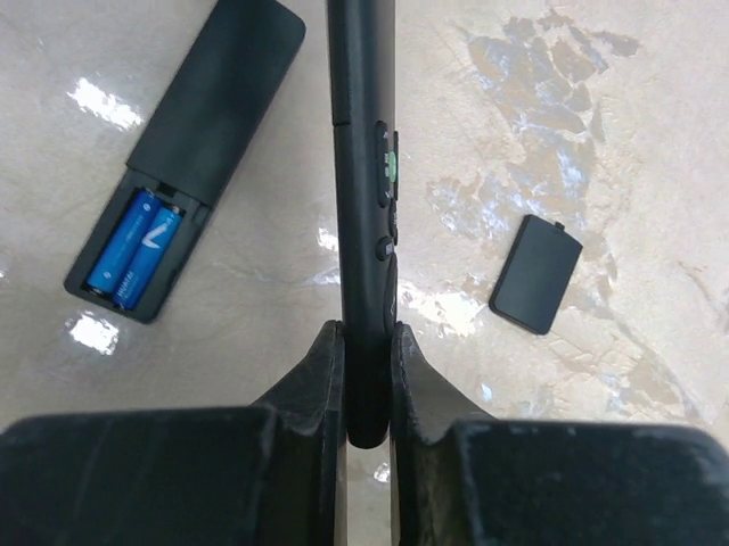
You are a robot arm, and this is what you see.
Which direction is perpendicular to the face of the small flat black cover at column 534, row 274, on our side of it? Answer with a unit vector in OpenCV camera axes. [0.23, -0.05, -0.97]
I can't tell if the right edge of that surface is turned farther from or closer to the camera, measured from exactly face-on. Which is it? Farther from the camera
